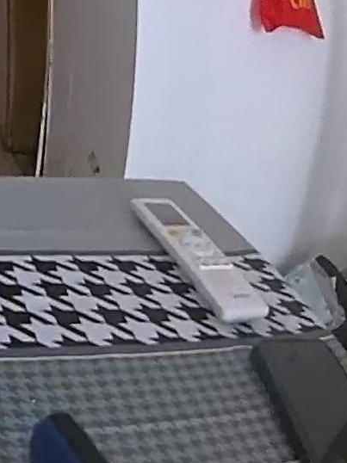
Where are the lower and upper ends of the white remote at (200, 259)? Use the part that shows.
(255, 328) and (139, 193)

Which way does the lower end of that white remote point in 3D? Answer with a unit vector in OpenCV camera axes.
[0.46, 0.46, -0.76]

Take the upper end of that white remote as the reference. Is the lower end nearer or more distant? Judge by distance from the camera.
nearer

